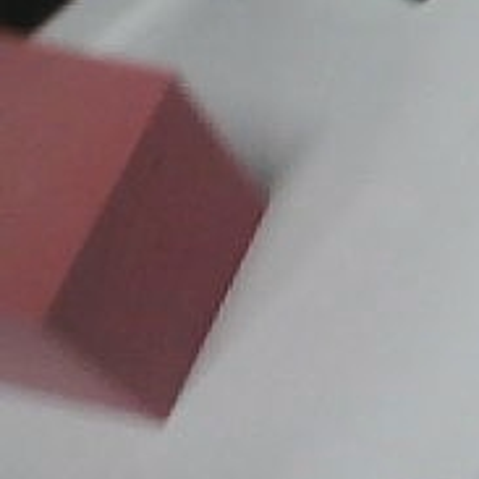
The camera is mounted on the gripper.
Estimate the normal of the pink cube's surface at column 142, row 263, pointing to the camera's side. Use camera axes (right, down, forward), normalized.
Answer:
x=0.86, y=0.22, z=-0.47
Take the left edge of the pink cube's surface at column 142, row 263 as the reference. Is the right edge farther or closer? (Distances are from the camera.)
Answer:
Farther.
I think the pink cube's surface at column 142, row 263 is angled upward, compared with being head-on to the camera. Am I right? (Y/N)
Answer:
N
